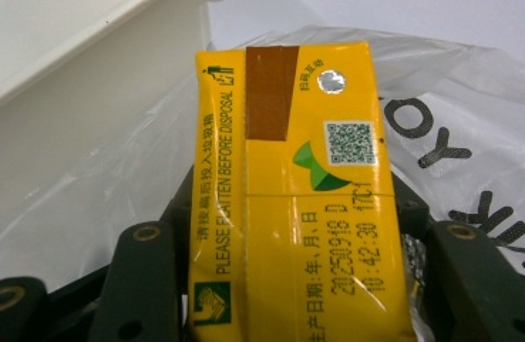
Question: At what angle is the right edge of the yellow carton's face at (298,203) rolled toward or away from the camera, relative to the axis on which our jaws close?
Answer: 4 degrees toward.

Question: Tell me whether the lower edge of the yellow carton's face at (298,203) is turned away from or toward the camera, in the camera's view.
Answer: Toward.

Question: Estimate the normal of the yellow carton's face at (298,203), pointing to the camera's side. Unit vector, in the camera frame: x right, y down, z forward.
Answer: x=-0.08, y=-0.30, z=-0.95

